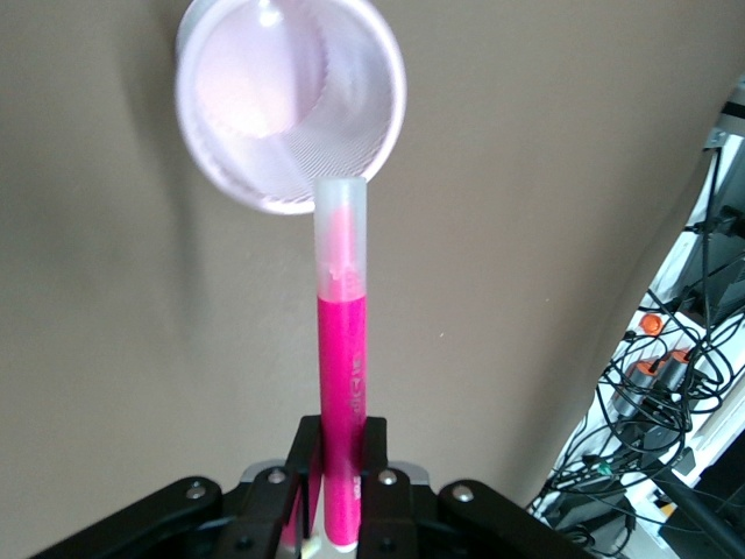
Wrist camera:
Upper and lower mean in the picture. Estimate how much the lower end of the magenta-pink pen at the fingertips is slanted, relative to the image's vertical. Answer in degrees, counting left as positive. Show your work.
Ends: lower (343, 551); upper (341, 178)
Result: 0

